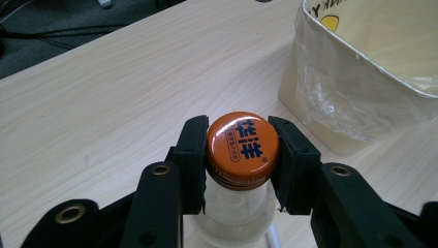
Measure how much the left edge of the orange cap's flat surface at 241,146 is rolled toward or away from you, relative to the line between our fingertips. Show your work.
Normal (right, down, forward): (0.00, -0.55, -0.83)
Line between the fingertips: (1.00, 0.00, 0.00)
Result: 0 degrees
